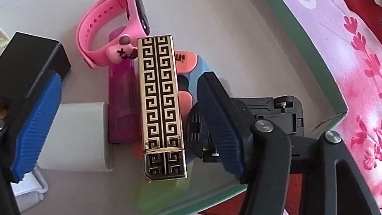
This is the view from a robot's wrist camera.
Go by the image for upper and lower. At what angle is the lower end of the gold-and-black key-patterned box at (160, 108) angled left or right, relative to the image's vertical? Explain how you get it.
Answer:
Ends: lower (166, 180); upper (153, 36)
Result: 5 deg right
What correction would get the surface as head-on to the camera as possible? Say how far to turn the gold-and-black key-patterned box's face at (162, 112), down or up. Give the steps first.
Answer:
Normal (right, down, forward): (0.11, -0.20, -0.97)
Result: Turn it 11 deg down
